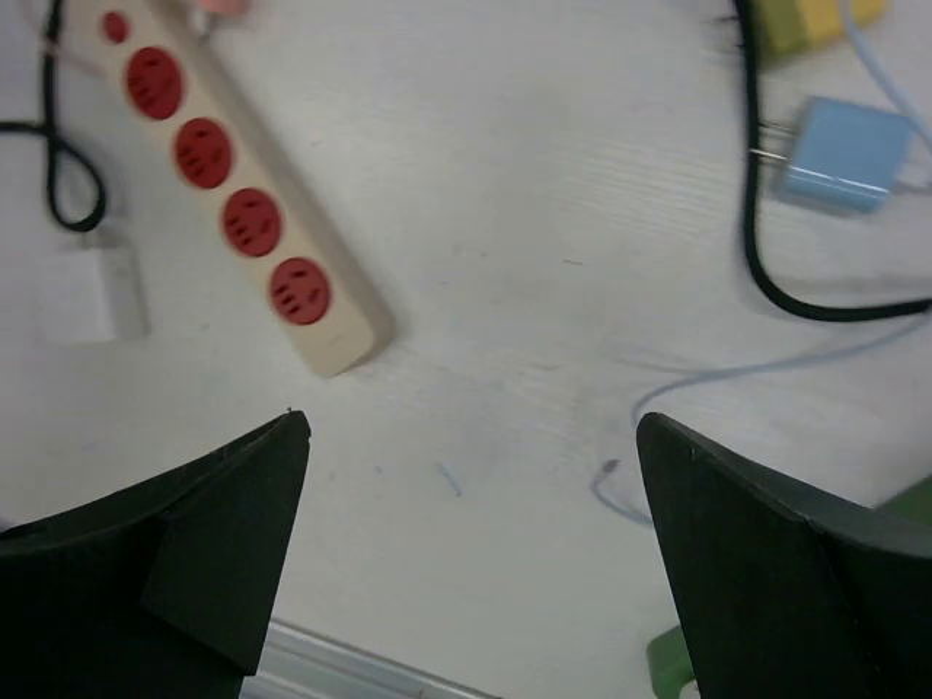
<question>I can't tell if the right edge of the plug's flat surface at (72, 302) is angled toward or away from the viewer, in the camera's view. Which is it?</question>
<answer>toward</answer>
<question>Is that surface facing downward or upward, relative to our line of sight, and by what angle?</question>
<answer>7 deg down</answer>
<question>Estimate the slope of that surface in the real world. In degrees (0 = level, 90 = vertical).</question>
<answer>1 deg</answer>
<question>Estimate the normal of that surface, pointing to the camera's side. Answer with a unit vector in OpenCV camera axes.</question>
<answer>(-0.22, 0.14, -0.97)</answer>
